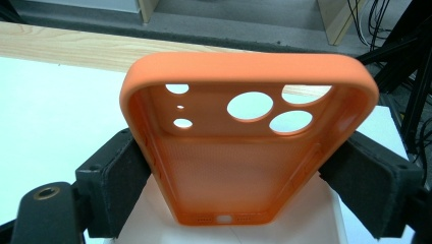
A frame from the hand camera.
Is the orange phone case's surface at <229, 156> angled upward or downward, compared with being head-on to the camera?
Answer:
Down.
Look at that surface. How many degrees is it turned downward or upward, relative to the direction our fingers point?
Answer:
Down by 30°.
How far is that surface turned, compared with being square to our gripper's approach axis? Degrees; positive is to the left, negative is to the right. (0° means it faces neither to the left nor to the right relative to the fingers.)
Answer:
0
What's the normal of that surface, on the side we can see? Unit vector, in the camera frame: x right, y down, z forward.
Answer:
[0.00, 0.75, -0.66]
